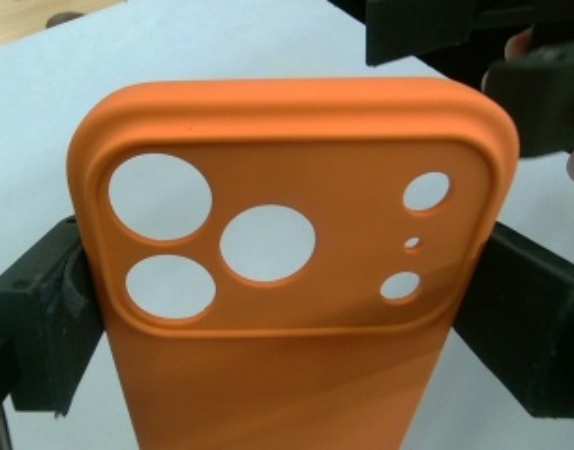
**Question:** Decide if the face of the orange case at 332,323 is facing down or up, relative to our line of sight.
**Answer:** Down

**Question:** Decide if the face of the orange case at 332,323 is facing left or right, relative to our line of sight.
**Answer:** Right

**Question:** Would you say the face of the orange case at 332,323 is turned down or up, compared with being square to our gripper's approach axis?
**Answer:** Down

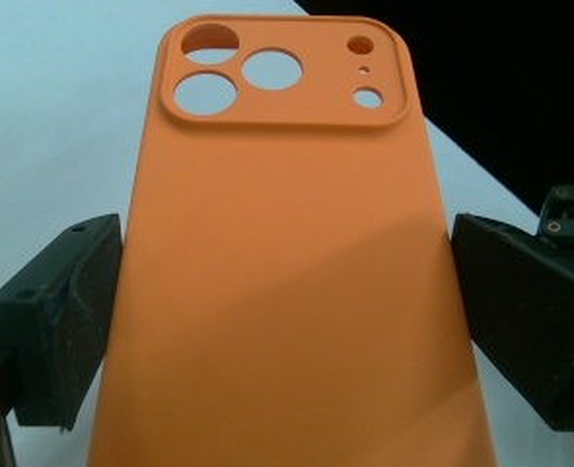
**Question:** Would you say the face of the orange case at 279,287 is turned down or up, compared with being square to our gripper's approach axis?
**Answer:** Up

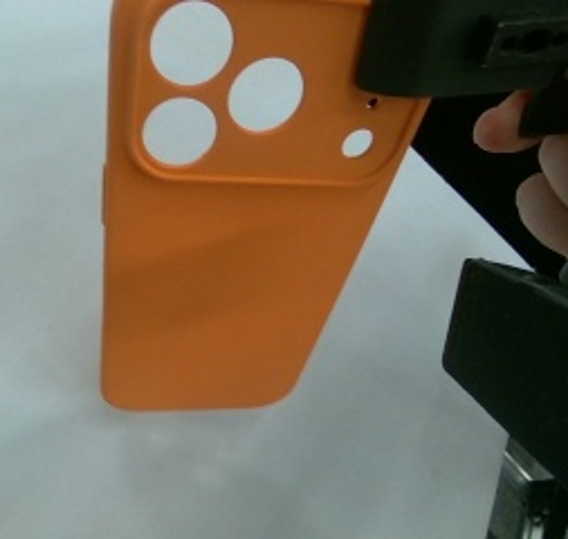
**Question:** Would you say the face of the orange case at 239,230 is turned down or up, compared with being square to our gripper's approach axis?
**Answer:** Down

